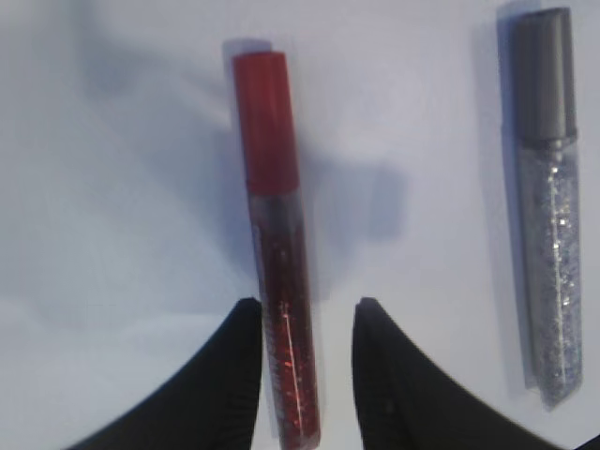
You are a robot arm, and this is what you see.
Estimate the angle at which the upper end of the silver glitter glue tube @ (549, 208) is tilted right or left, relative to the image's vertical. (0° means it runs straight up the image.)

left by 3°

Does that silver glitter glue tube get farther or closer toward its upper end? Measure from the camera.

closer

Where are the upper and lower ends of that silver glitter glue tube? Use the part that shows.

(538, 11) and (560, 408)

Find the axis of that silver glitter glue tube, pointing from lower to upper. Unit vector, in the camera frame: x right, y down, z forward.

[-0.26, -0.87, -0.43]

